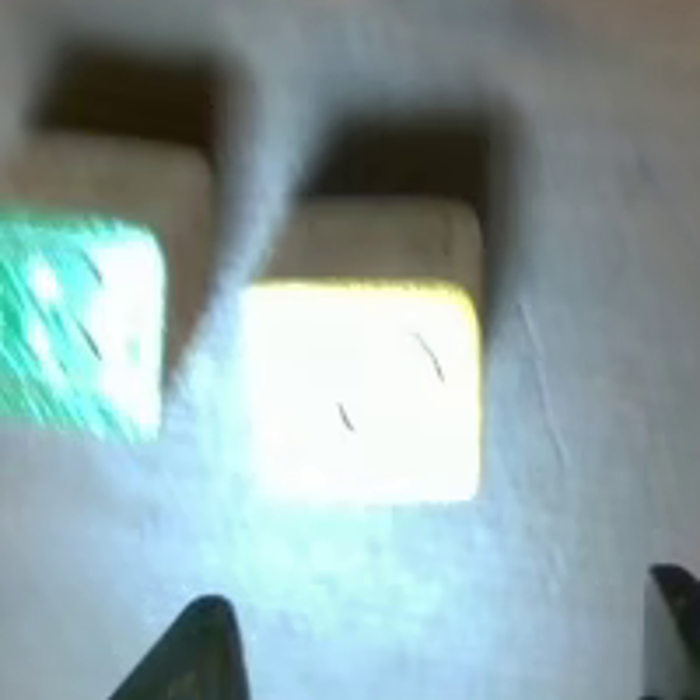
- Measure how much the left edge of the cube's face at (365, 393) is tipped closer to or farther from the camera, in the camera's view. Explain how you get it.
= Normal (right, down, forward): x=-0.13, y=0.46, z=-0.88
Result: 8° farther from the camera
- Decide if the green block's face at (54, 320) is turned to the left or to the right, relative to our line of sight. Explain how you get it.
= Normal (right, down, forward): x=-0.11, y=0.43, z=-0.90
Result: to the left
